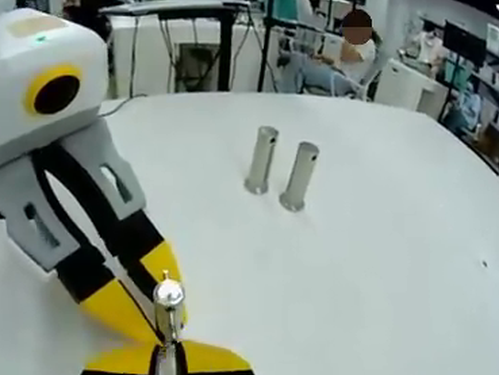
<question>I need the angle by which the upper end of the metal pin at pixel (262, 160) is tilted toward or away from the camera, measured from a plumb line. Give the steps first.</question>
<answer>Ends: upper (269, 126); lower (254, 194)
Axis, lower to upper (right, down, forward): x=0.19, y=-0.79, z=-0.58
Up: x=0.18, y=-0.80, z=-0.57
Result: 0 degrees</answer>
